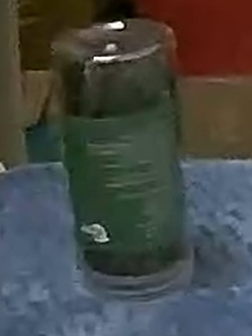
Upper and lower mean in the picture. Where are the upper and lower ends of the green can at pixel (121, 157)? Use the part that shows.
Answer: (104, 23) and (139, 292)
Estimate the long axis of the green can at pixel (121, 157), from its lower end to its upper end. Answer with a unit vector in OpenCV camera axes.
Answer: x=-0.12, y=-0.91, z=-0.39
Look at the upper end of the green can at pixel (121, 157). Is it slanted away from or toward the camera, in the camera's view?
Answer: toward
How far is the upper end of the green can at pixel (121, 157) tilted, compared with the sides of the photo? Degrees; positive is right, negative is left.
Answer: -7
